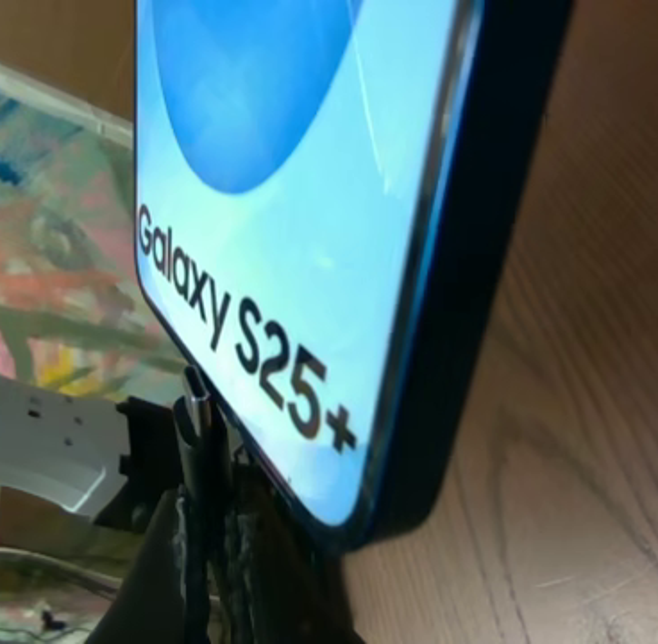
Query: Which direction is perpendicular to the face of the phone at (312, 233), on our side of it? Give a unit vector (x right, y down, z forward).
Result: (-0.84, 0.08, -0.54)
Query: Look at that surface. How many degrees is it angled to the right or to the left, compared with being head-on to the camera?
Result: To the left by 58 degrees
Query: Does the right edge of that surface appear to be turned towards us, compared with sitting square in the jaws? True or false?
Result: True
